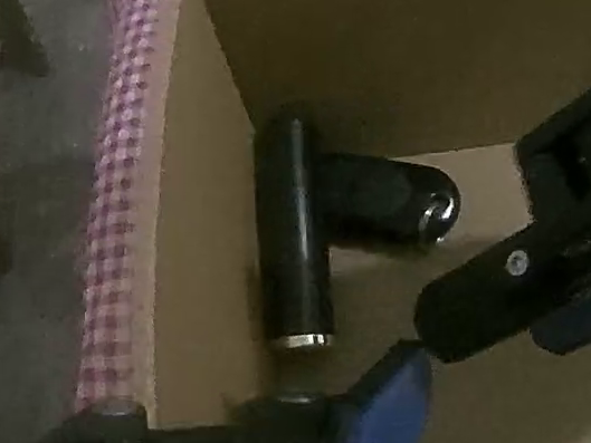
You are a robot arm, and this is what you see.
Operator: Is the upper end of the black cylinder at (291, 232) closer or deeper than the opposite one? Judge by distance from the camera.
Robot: Deeper.
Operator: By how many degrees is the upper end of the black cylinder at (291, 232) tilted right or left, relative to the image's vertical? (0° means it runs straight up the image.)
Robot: 5° left.
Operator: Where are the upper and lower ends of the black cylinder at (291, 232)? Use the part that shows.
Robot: (282, 115) and (304, 350)
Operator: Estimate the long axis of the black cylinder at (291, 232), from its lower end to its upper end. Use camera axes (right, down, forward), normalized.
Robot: x=-0.08, y=-0.92, z=0.39
